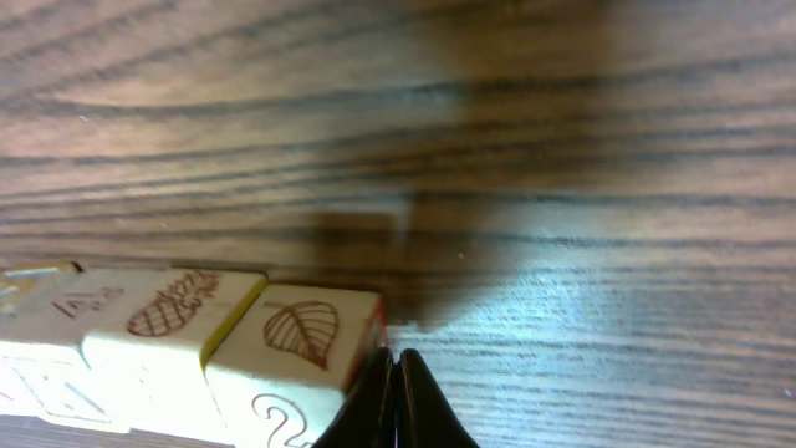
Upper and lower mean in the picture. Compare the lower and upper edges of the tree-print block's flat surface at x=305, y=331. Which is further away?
upper
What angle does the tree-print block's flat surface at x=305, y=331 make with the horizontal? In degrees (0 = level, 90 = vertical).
90 deg
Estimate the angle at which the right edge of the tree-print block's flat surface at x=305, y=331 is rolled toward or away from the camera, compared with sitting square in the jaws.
2 deg toward
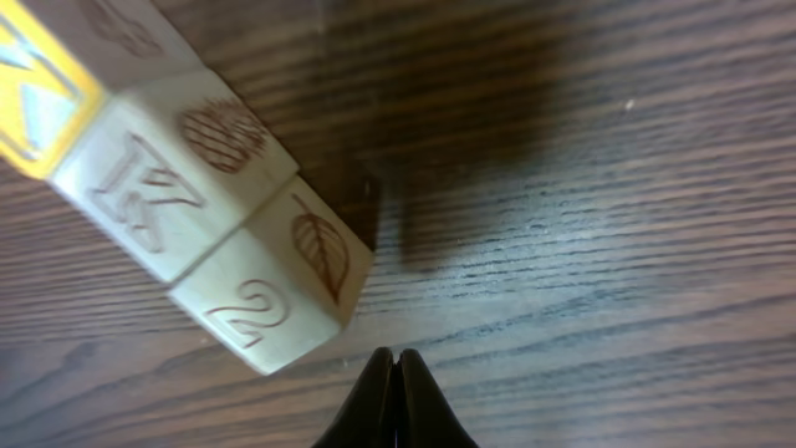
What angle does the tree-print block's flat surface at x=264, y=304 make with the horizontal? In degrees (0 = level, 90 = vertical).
10 deg
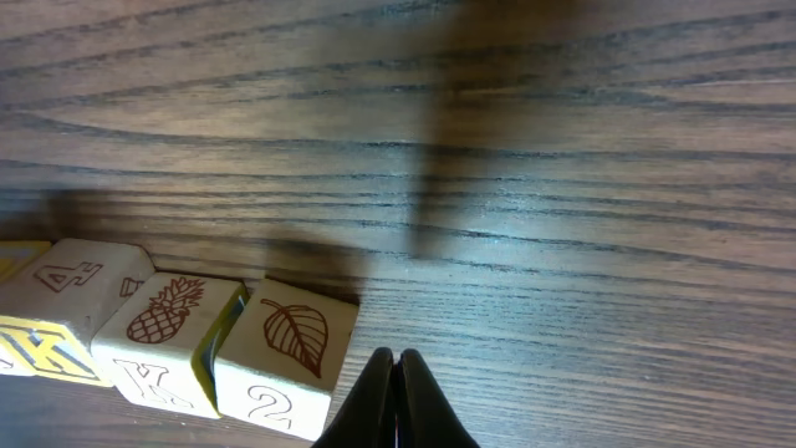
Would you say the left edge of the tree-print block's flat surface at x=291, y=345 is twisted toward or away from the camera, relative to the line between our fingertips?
toward
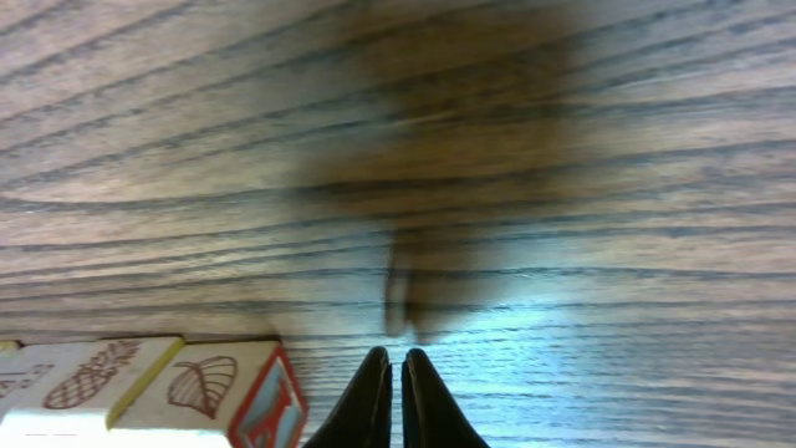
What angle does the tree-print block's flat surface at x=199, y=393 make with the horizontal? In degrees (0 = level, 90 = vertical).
88 deg
